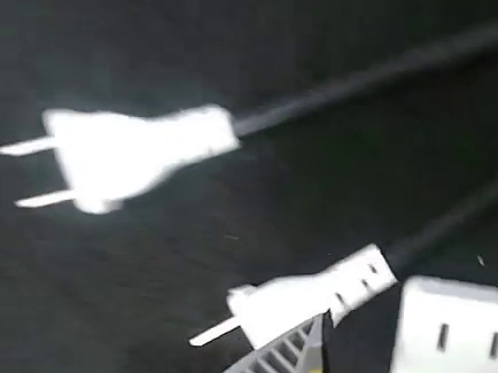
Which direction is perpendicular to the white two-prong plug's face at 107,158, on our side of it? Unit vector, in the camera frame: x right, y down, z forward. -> x=-0.30, y=0.07, z=-0.95
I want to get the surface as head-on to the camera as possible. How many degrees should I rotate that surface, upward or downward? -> turn it 2 deg upward
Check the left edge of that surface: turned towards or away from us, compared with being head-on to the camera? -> away from us
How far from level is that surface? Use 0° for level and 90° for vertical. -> 4 deg
